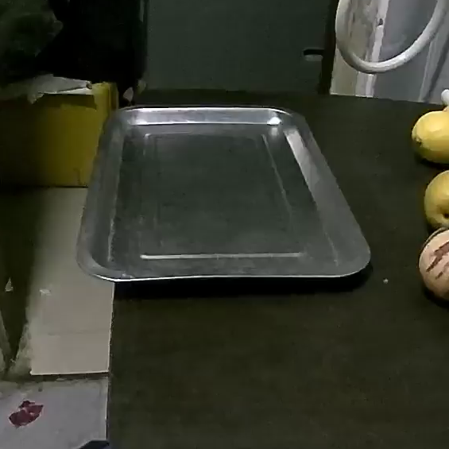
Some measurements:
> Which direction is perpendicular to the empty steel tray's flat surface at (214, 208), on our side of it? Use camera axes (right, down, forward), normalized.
(0.04, -0.84, -0.54)
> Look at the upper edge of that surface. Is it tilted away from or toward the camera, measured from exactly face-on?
away from the camera
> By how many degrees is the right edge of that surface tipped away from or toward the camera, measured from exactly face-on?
3 deg away from the camera
